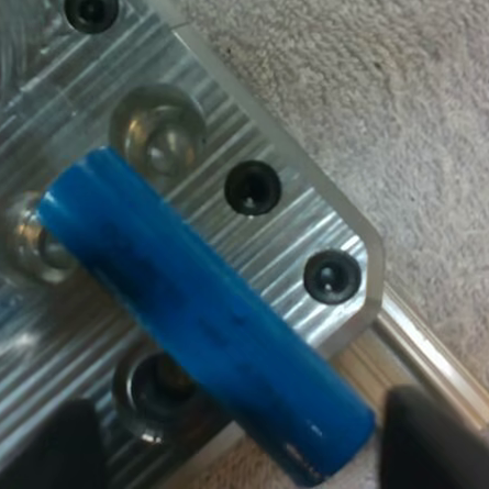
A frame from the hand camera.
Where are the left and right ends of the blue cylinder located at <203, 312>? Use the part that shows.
<62, 175> and <352, 457>
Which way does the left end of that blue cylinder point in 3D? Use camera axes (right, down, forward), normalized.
x=-0.72, y=-0.69, z=0.02
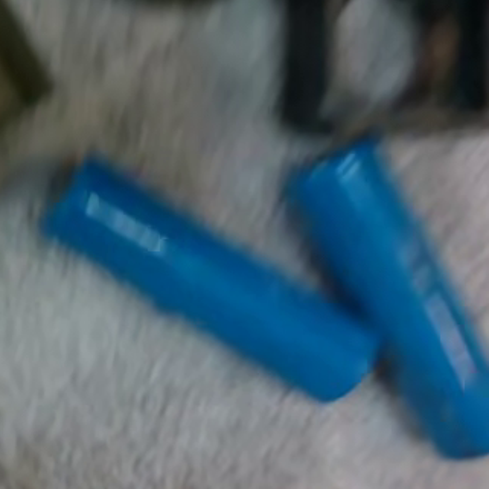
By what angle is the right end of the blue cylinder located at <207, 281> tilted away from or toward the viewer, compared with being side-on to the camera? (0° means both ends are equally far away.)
away by 17 degrees
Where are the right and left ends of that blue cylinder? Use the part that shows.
<365, 378> and <60, 190>
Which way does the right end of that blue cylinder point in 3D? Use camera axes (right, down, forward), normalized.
x=0.80, y=0.52, z=0.30
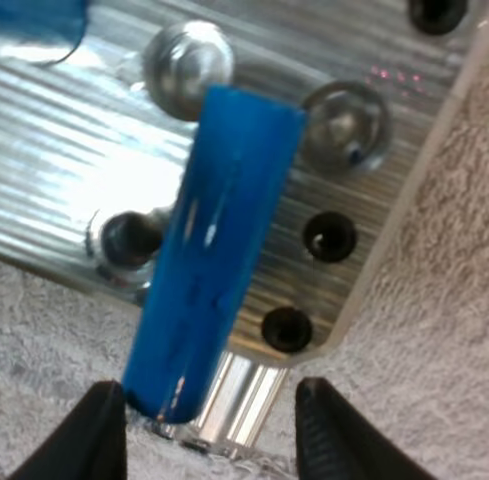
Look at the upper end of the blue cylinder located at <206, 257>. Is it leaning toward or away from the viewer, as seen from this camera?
toward
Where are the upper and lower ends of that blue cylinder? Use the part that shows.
<261, 97> and <152, 418>
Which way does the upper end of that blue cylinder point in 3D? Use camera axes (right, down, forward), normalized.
x=0.32, y=-0.91, z=-0.26
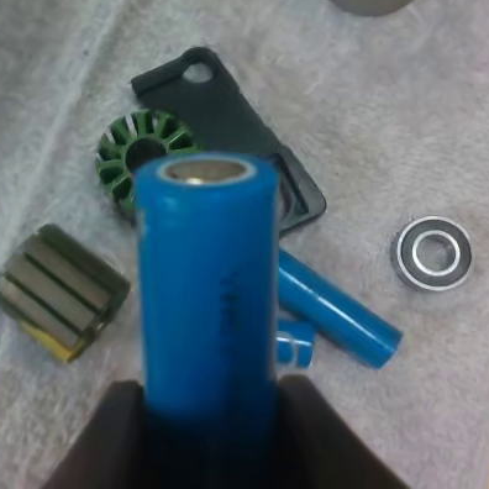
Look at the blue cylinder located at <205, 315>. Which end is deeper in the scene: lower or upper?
lower
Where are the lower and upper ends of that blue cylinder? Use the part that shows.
<211, 488> and <199, 153>
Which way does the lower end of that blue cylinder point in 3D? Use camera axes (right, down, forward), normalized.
x=0.02, y=0.95, z=0.31
